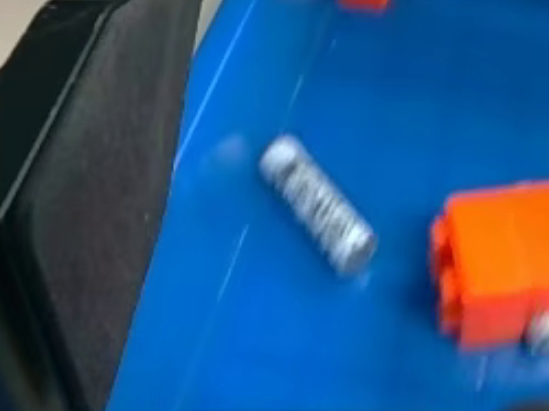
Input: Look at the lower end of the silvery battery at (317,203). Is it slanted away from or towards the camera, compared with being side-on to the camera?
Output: towards
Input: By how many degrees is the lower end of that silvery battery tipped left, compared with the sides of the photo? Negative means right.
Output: -40
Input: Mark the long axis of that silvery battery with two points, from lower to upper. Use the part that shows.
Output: (367,263) and (269,144)
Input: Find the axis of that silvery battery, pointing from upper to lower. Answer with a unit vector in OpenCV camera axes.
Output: (0.56, 0.68, -0.47)
